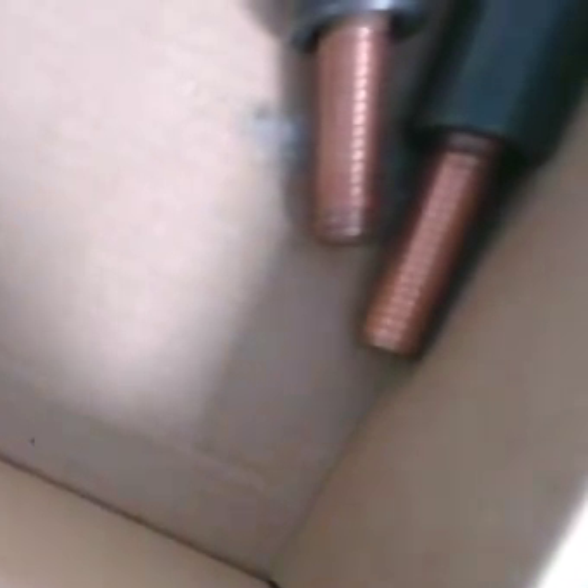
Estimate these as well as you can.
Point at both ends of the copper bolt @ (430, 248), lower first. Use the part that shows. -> (384, 350) and (481, 136)
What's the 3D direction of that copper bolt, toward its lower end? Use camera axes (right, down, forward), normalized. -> x=-0.36, y=0.93, z=-0.02
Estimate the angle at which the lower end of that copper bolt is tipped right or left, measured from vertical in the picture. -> left by 24 deg
